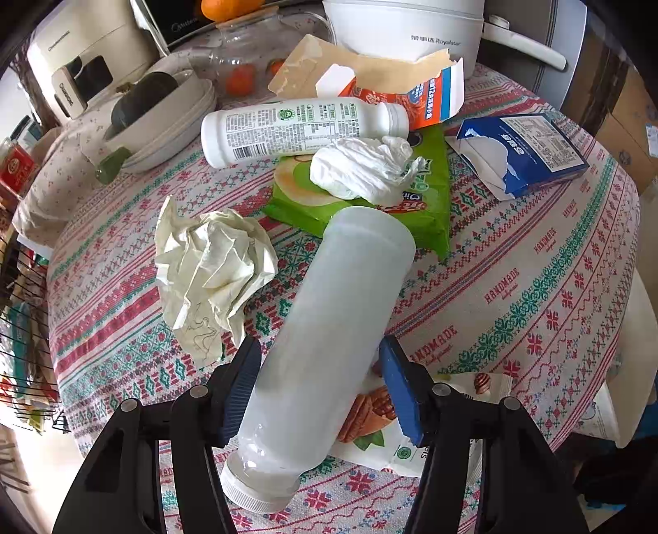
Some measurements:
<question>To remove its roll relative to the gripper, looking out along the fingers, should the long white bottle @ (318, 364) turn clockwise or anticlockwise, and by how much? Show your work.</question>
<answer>Ends: upper (382, 211); lower (247, 509)
Axis, lower to upper (right, down, forward): (0.39, -0.89, 0.22)
Fingers: (-0.04, -0.23, 0.97)
Result: Turn it 25° anticlockwise</answer>
